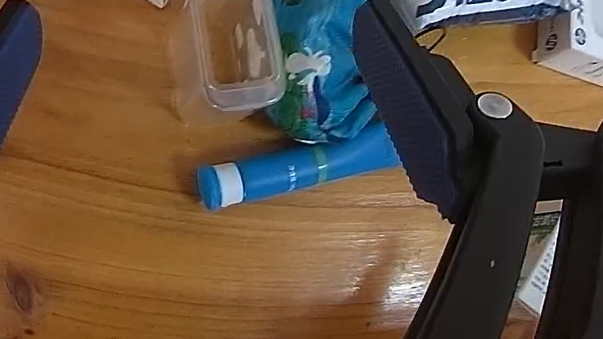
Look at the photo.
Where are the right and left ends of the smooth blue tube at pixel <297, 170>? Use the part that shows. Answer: <395, 142> and <196, 190>
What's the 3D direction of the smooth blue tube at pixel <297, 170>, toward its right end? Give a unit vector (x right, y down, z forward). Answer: [0.91, -0.21, 0.35]
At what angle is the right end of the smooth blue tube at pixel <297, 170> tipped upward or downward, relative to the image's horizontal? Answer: Up by 14 deg.
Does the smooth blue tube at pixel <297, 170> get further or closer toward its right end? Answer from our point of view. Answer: Further.
